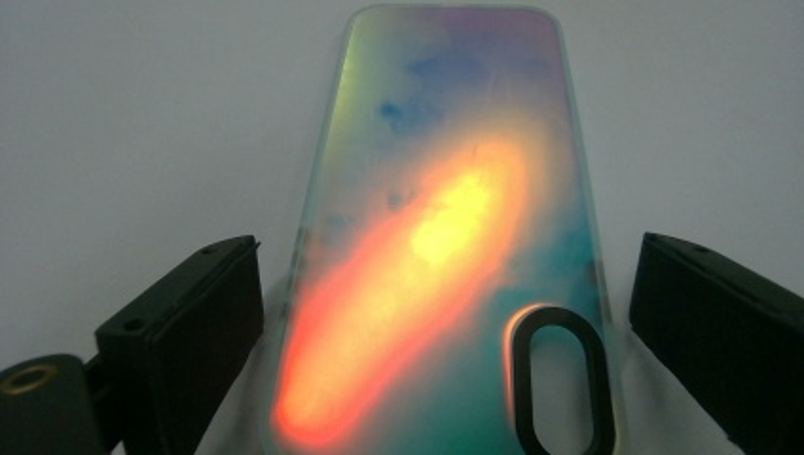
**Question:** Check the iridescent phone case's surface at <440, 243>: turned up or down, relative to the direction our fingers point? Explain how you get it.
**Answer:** Normal (right, down, forward): [-0.01, -0.46, -0.89]
Fingers: [0.00, -0.30, 0.95]
Result: up

